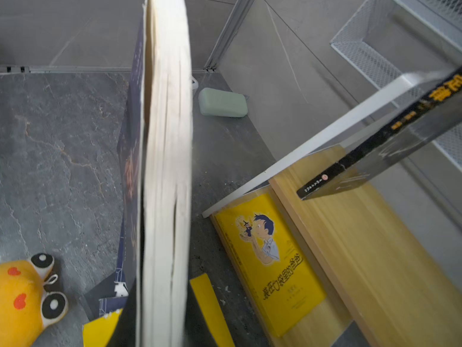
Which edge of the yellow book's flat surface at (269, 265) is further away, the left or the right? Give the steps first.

Normal (right, down, forward): (0.49, -0.46, -0.74)
Result: Right.

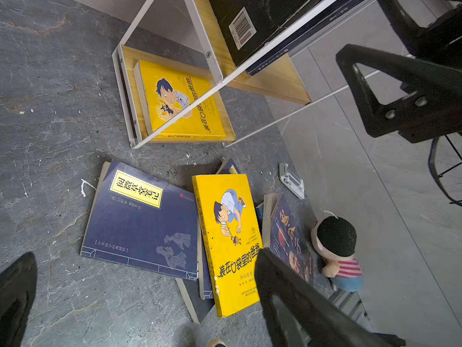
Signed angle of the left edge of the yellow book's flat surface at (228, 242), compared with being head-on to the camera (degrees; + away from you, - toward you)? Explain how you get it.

Normal (right, down, forward): (0.76, -0.25, -0.60)
Result: -49

